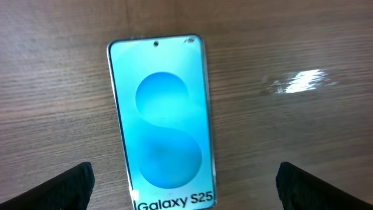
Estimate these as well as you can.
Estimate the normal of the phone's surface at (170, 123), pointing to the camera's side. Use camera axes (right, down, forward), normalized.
x=0.14, y=0.15, z=-0.98
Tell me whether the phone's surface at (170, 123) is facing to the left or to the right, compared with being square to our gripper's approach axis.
right
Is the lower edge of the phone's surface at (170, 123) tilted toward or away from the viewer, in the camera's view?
away
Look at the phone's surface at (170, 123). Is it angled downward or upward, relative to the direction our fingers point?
up
